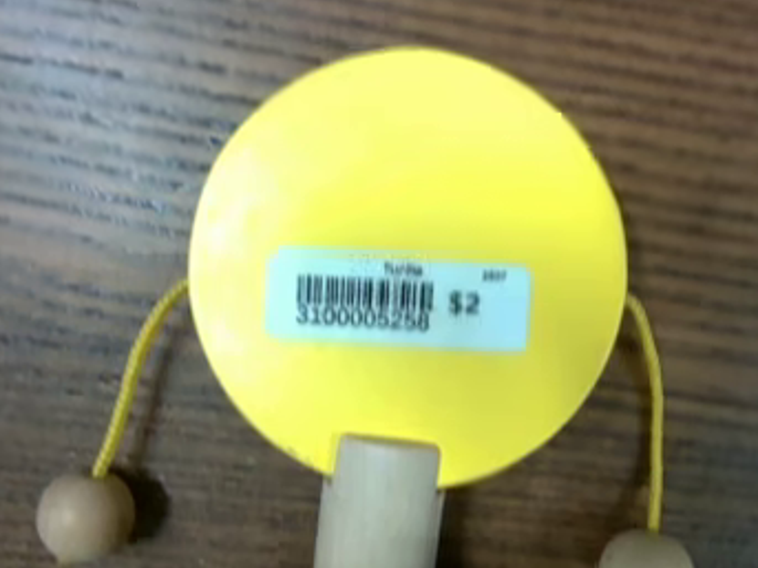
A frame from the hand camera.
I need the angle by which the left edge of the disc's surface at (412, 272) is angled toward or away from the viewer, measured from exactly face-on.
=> 0°.
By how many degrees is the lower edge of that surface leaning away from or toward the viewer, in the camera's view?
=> Toward the viewer by 1°.
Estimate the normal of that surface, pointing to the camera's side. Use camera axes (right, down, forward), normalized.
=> (-0.05, -0.01, -1.00)
